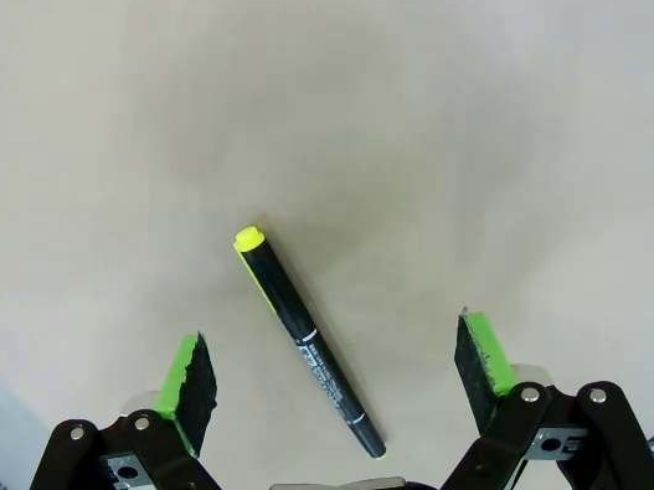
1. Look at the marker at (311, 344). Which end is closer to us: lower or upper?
The upper end.
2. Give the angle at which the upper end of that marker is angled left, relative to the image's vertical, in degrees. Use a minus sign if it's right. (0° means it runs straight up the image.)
31
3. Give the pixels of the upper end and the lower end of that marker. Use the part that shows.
(244, 229) and (381, 457)
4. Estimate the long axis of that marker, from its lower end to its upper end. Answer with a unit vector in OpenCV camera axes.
x=-0.42, y=-0.83, z=-0.38
